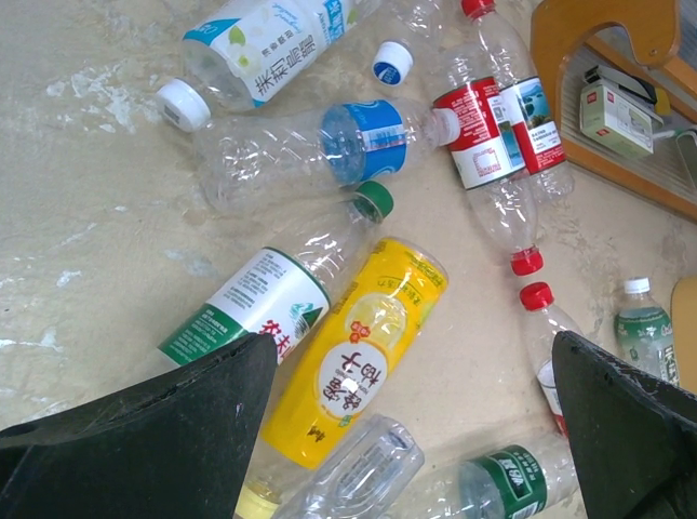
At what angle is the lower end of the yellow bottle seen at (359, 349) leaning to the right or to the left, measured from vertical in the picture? Left by 34 degrees.
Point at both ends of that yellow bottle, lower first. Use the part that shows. (286, 457) and (423, 252)
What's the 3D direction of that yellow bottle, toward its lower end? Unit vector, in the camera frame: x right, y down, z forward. (-0.57, 0.79, -0.22)
